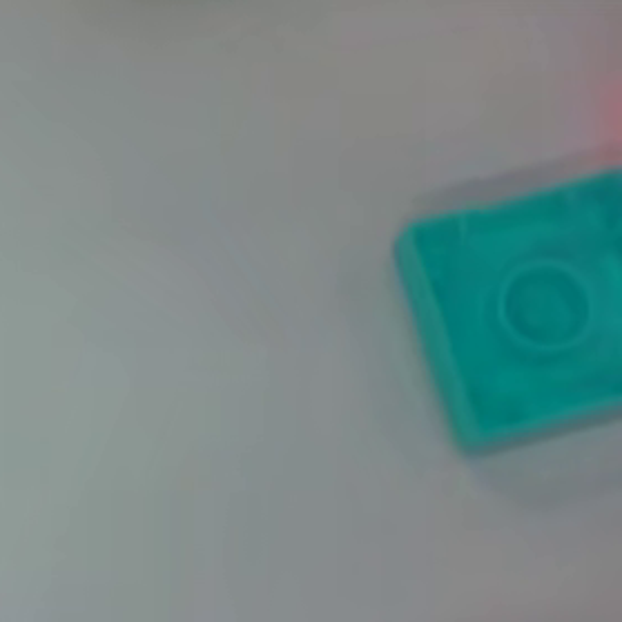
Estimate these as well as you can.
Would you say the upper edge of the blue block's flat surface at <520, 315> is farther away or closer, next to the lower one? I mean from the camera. farther away
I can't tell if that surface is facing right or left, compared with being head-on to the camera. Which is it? right
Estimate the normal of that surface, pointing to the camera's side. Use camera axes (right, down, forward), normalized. x=0.22, y=-0.24, z=-0.94
